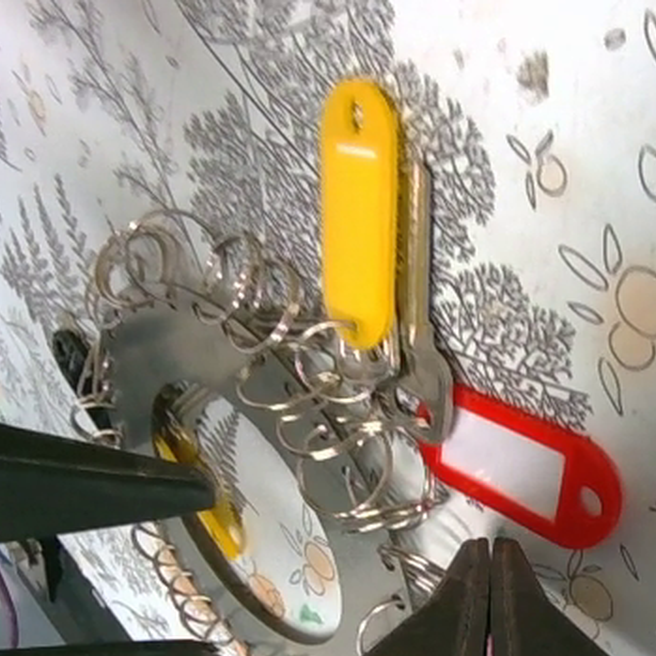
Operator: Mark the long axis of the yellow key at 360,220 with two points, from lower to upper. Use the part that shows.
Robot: 358,348 and 361,80
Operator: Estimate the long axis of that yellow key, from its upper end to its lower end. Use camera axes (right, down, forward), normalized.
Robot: x=-0.01, y=0.96, z=0.26
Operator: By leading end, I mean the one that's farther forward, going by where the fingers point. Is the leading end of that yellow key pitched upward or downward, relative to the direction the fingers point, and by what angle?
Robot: Upward by 65°
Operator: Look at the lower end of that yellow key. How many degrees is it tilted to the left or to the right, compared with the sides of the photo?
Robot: To the left by 1°
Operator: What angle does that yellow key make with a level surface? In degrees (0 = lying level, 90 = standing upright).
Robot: 7°
